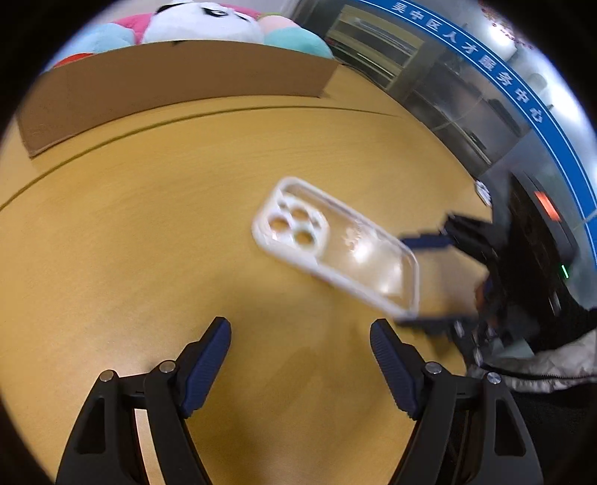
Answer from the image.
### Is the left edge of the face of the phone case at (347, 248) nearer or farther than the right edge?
nearer

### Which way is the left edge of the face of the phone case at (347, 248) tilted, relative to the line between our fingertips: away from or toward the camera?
toward the camera

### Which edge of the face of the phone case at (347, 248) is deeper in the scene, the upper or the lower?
the upper edge

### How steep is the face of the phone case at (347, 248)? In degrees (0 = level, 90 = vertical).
1 degree

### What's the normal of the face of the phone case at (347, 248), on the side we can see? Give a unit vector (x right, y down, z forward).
(0.40, -0.50, -0.77)

